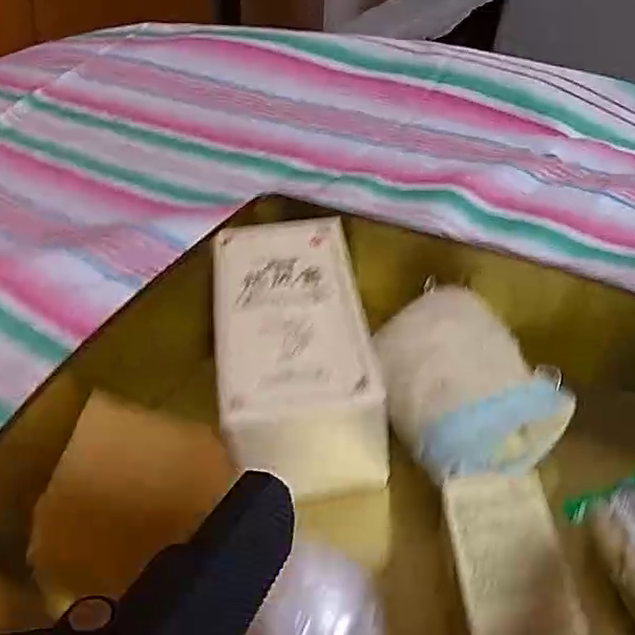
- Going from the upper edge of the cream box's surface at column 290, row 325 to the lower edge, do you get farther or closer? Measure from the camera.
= Closer.
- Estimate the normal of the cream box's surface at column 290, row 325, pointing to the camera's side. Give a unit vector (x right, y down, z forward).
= x=-0.06, y=-0.72, z=-0.70
